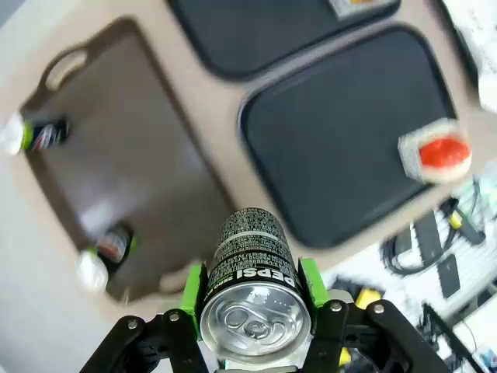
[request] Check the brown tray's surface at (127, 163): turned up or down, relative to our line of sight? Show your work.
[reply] Normal (right, down, forward): x=0.00, y=0.23, z=-0.97
Result: Down
